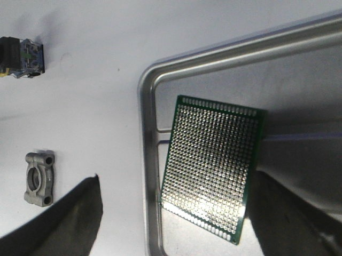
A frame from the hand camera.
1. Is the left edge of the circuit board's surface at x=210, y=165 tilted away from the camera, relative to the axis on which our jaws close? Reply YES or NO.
YES
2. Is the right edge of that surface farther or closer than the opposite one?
closer
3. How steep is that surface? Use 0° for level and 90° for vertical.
2°
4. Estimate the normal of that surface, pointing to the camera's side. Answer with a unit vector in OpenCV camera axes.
[-0.62, 0.00, -0.79]
